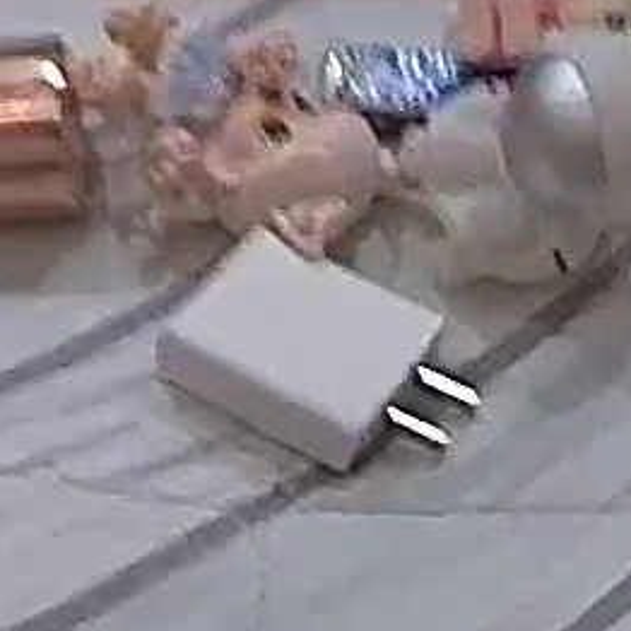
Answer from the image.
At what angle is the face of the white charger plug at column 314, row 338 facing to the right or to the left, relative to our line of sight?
right by 5 degrees
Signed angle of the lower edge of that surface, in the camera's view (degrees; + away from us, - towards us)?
-27
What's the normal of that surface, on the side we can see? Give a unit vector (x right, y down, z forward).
(0.07, -0.47, -0.88)
